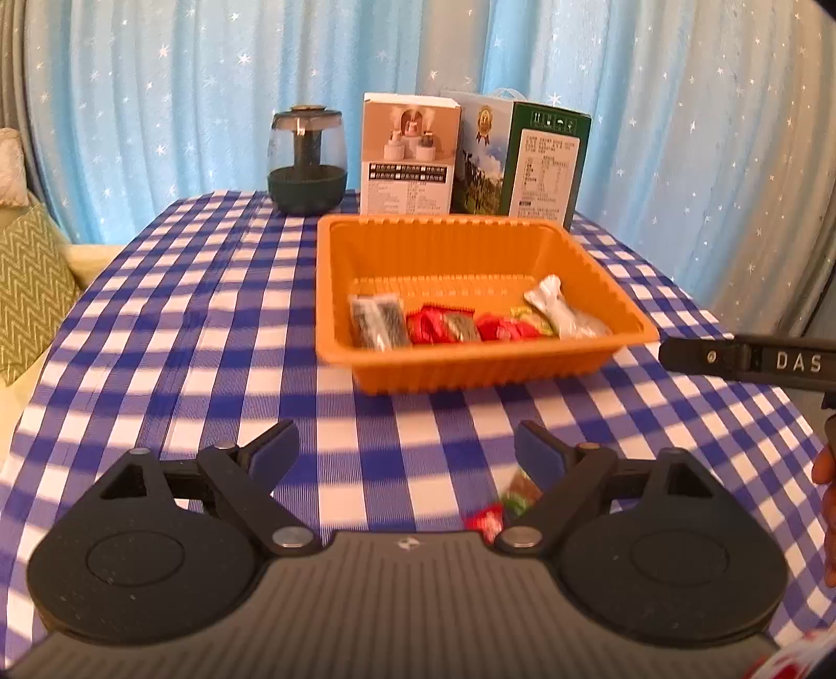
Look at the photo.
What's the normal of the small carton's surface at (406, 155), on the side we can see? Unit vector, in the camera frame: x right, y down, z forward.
[0.11, 0.60, -0.79]
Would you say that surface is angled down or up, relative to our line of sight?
Down.
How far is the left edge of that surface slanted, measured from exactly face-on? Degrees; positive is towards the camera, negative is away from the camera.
5
